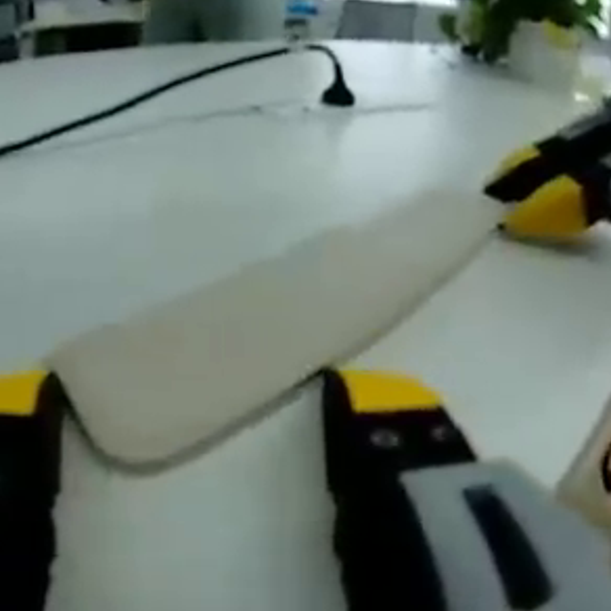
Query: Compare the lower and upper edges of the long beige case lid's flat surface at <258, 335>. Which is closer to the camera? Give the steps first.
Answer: Normal (right, down, forward): x=0.15, y=-0.76, z=-0.63
Result: lower
